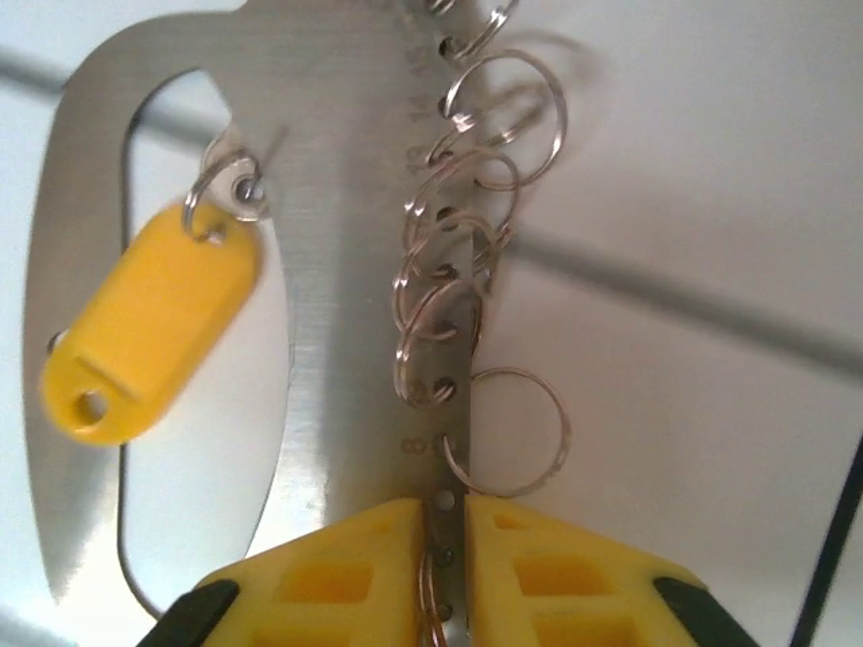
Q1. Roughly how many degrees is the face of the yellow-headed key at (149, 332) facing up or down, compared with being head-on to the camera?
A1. 3° down

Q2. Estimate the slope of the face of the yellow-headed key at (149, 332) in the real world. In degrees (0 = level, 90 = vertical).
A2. 3°

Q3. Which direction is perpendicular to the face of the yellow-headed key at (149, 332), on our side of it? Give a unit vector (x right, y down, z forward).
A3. x=0.02, y=0.03, z=-1.00

